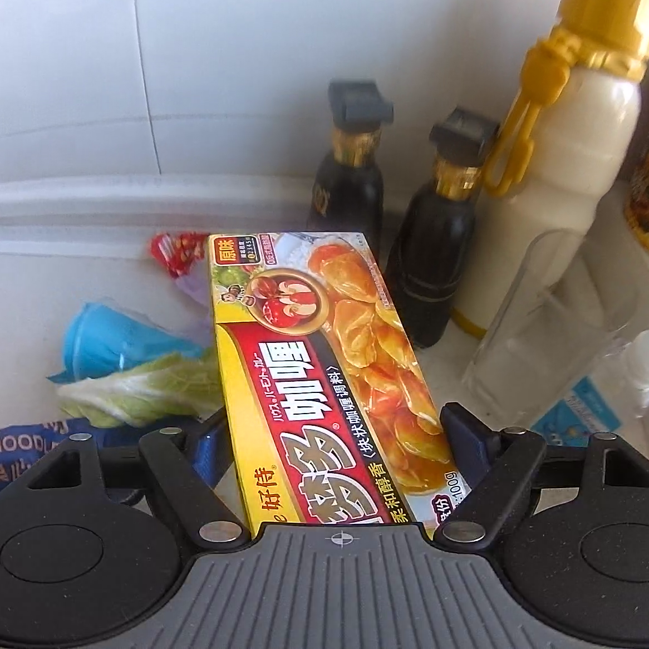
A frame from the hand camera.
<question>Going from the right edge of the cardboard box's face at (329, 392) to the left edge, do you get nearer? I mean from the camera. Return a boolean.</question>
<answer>True</answer>
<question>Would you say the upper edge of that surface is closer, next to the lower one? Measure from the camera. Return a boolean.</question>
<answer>False</answer>
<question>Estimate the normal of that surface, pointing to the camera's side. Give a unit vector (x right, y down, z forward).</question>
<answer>[0.22, -0.61, -0.76]</answer>
